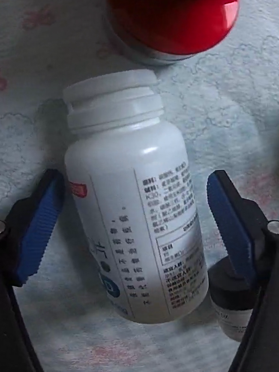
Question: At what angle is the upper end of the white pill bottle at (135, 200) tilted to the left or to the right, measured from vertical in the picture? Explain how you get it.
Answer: Ends: upper (106, 74); lower (167, 322)
Result: Left by 14°.

